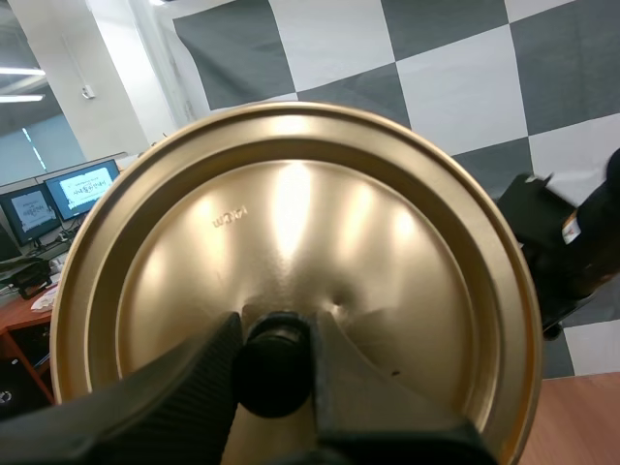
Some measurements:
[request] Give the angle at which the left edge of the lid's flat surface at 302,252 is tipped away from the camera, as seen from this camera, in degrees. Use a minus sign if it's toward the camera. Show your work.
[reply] Normal (right, down, forward): x=-0.10, y=-0.04, z=-0.99
Result: 7
